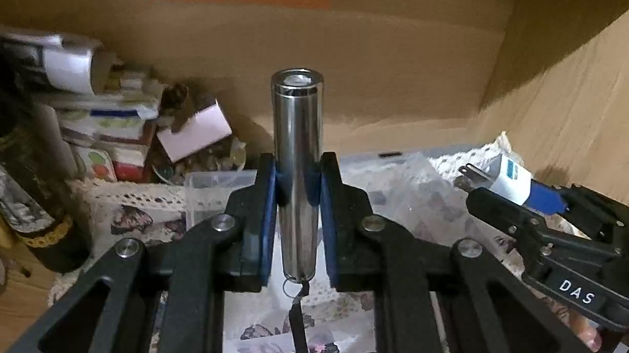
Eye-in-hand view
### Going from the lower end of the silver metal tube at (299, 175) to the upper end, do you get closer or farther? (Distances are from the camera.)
Closer

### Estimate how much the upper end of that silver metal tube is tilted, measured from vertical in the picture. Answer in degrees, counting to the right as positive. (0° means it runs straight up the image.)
-1

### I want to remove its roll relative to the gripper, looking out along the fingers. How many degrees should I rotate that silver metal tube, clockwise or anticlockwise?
Turn it 1 deg clockwise

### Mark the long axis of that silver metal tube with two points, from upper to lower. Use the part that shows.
(297, 68) and (300, 281)

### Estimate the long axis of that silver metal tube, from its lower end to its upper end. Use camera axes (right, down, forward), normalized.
[0.01, -0.83, -0.56]

